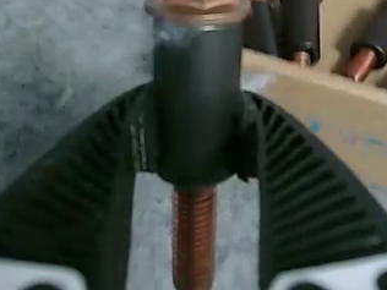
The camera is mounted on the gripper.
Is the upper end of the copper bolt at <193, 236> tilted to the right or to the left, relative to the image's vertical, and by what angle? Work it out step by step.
Ends: upper <195, 187>; lower <190, 289>
Result: 3° to the right
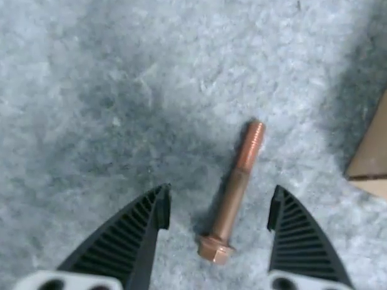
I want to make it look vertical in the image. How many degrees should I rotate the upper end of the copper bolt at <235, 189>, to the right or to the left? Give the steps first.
Ends: upper <259, 122>; lower <210, 261>
Result: turn it 19° to the left
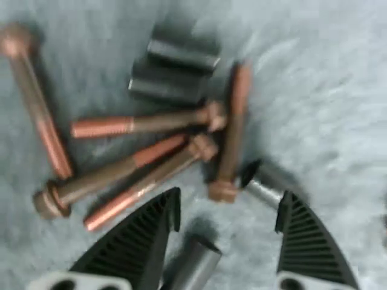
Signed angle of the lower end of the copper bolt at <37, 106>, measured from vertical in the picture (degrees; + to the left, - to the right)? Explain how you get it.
Ends: lower <65, 178>; upper <7, 24>
Result: -21
